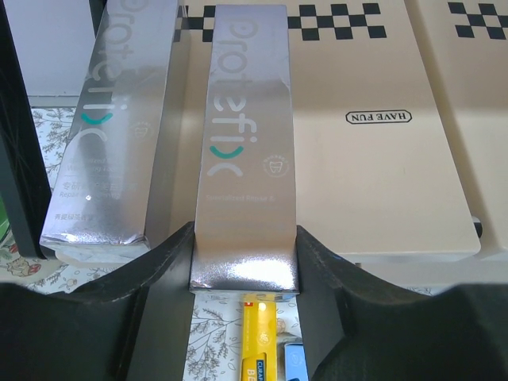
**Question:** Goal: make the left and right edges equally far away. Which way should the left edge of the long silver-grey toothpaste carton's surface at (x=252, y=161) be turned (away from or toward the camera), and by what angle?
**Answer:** Turn it toward the camera by 1 deg.

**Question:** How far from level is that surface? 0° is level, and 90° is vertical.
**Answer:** 2 deg.

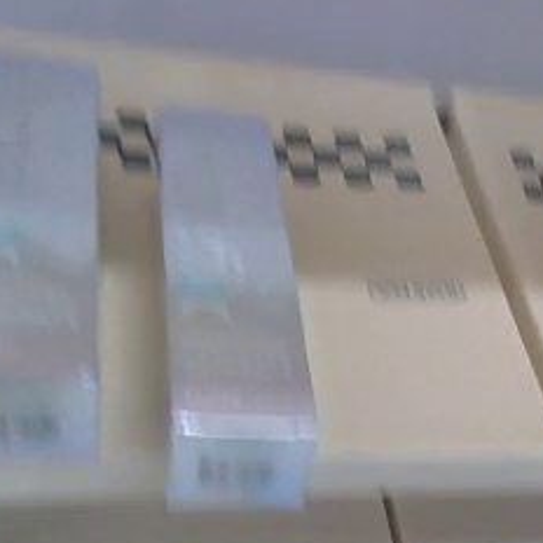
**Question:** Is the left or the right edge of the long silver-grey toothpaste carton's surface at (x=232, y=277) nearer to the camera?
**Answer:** Left.

